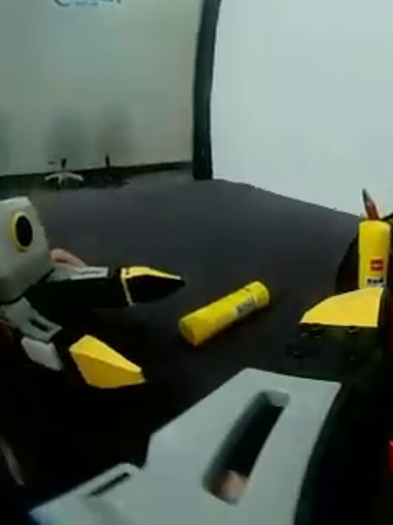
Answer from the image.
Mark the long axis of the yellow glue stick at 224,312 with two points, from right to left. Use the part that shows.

266,289 and 181,334

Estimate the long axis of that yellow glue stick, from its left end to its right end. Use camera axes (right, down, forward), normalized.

(0.81, -0.33, 0.48)

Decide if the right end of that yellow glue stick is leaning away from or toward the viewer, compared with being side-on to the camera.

Away

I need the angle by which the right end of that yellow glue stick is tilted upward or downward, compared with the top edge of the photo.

Up by 28°

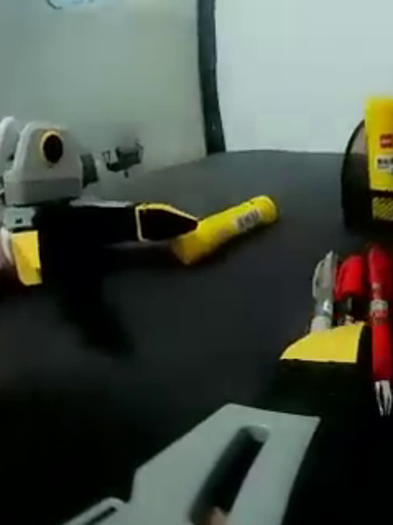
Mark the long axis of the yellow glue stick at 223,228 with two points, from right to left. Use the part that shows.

273,202 and 174,254

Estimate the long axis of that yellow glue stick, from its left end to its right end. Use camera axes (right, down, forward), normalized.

(0.79, -0.46, 0.41)

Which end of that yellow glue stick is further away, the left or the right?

Right

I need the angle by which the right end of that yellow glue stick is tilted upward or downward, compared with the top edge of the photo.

Up by 28°

